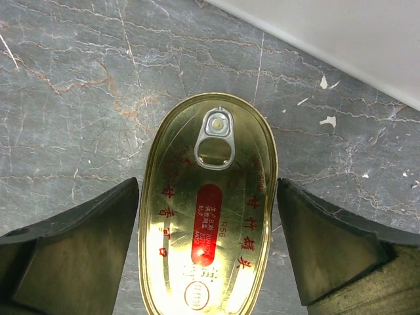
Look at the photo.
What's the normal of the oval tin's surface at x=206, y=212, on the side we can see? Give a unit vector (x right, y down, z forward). x=0.00, y=0.04, z=-1.00
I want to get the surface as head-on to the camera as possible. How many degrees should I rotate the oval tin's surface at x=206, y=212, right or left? turn it 1° right
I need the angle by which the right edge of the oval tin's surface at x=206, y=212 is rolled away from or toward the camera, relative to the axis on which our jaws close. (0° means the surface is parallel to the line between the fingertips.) 0°
